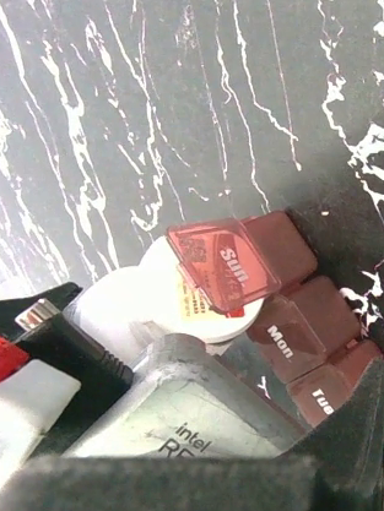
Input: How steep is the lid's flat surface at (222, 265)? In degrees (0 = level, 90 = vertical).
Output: 87°
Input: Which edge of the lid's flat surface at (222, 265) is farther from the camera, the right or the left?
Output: right
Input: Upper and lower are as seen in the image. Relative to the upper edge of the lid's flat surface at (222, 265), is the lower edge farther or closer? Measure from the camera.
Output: closer
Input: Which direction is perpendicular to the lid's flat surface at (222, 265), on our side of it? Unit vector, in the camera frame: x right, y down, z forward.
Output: (0.19, -0.42, -0.89)
